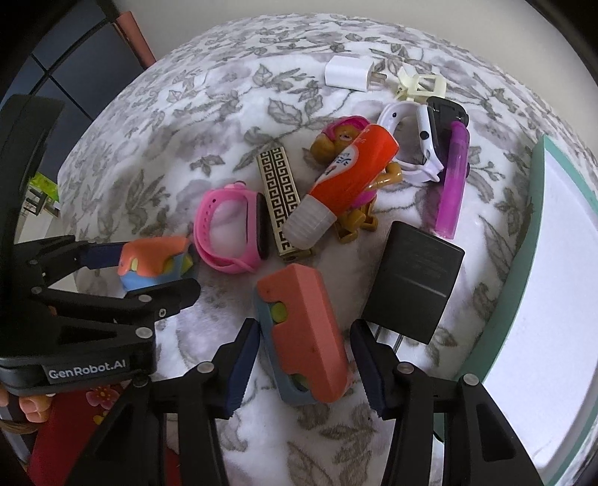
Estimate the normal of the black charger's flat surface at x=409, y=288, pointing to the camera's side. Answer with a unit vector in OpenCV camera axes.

x=-0.22, y=-0.24, z=-0.94

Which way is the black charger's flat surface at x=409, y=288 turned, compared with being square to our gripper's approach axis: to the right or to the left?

Left.

